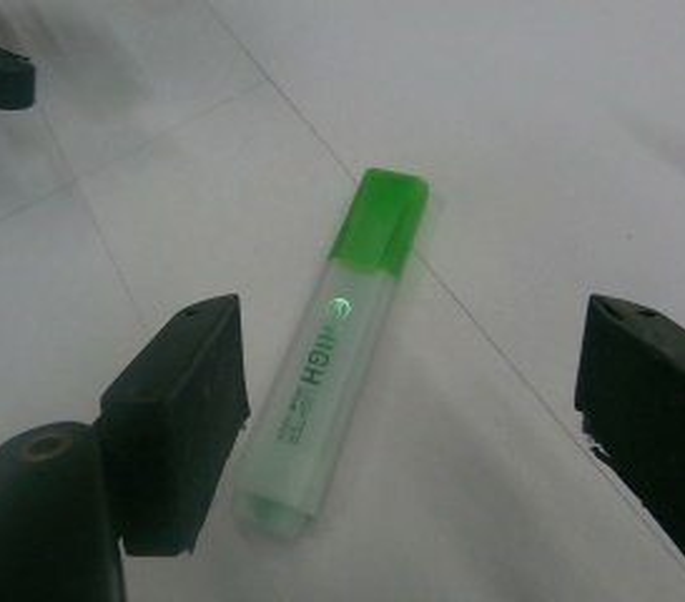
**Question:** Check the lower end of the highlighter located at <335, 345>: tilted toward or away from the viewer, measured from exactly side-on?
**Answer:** Toward.

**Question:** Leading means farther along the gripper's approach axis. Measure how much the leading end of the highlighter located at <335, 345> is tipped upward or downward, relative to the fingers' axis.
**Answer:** Up by 47°.

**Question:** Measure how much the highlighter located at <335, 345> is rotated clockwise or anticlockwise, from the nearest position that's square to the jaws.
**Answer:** Clockwise by 25°.

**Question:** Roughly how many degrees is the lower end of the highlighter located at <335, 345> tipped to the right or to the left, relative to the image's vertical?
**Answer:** Left by 21°.

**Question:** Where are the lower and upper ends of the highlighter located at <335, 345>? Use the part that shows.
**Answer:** <263, 530> and <402, 171>

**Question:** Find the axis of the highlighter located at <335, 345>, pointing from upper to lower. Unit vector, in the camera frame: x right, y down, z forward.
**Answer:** [-0.34, 0.86, -0.39]

